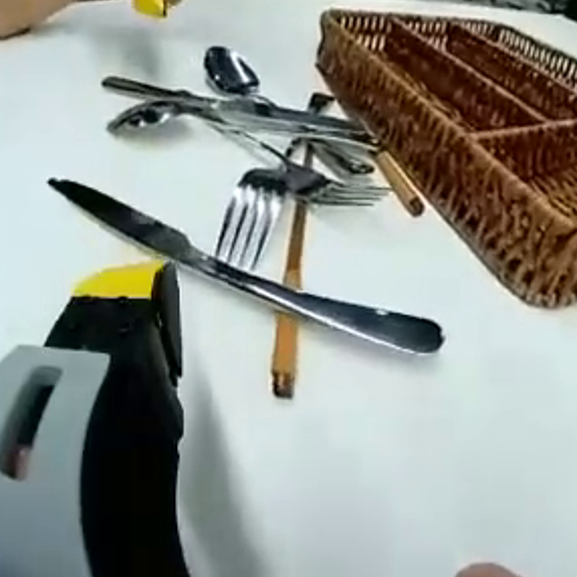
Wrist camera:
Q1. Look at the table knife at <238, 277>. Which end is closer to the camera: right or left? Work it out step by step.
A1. Ends: right <442, 344>; left <52, 173>
Axis, left to right (right, down, forward): (0.89, 0.32, -0.33)
Result: Right

